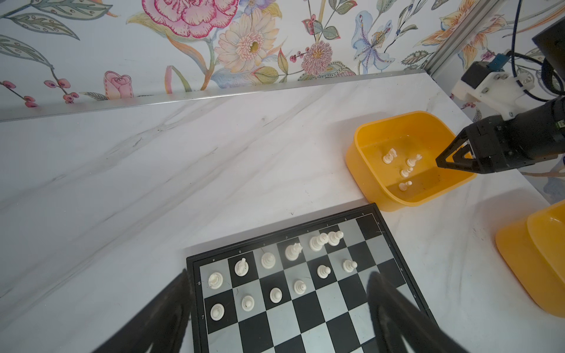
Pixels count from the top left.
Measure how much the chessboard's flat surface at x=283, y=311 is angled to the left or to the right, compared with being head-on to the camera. 11° right
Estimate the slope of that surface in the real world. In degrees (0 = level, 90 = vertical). 0°
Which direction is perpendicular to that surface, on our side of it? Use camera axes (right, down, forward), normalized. x=0.19, y=-0.48, z=-0.86
